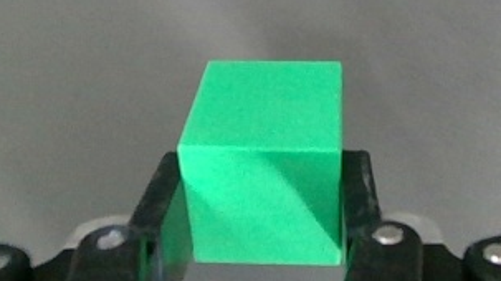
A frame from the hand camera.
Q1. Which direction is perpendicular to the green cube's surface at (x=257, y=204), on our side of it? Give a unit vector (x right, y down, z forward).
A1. (-0.14, 0.57, -0.81)

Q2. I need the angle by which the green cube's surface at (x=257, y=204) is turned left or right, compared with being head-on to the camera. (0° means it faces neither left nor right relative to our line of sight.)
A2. Left by 9°.

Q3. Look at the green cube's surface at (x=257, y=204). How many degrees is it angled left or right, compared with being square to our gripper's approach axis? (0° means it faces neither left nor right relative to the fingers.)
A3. Left by 4°.

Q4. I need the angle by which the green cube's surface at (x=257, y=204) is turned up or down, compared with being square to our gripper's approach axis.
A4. Down by 15°.

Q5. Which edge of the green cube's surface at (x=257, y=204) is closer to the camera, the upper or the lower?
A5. Upper.

